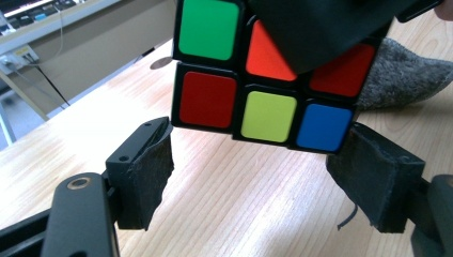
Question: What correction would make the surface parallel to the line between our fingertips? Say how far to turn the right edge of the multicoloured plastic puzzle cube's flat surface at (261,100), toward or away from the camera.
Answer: Turn it toward the camera by 1°.

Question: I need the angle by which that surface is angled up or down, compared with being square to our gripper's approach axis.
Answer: Down by 8°.

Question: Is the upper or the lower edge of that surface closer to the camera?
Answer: Upper.

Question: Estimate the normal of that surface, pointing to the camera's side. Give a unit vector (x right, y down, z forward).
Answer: [0.01, 0.43, -0.90]

